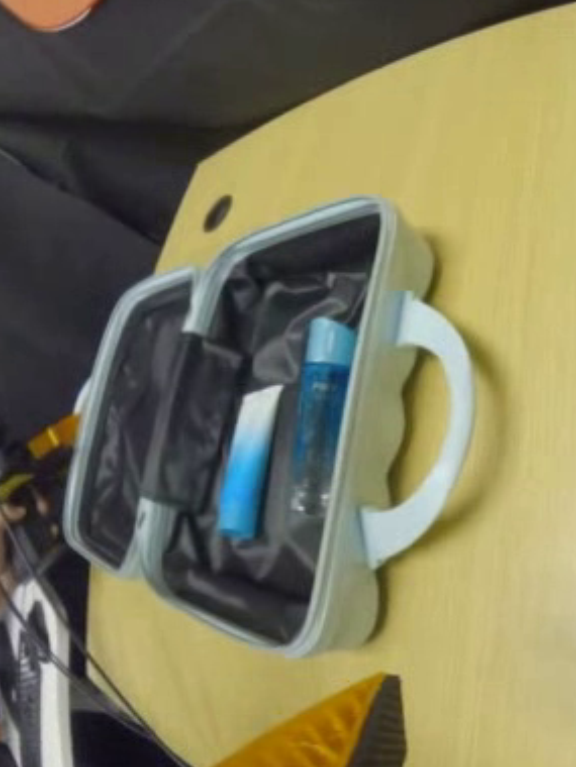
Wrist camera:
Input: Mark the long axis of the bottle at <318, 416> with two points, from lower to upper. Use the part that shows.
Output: <306, 515> and <333, 318>
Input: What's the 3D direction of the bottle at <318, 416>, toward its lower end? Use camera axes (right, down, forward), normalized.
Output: x=-0.13, y=0.99, z=-0.10
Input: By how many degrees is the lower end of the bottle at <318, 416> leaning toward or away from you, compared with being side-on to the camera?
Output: 3° toward
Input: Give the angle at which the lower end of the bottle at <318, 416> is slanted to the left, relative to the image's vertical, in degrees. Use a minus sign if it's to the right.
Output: 8
